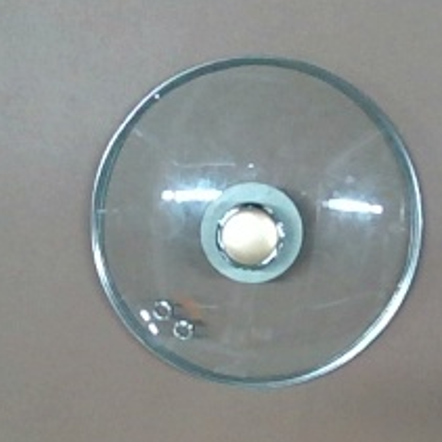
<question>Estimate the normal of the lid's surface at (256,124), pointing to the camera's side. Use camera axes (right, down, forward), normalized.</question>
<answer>[-0.07, 0.07, -0.99]</answer>
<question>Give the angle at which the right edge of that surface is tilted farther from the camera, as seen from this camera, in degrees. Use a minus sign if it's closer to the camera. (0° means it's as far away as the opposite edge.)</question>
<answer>-2</answer>
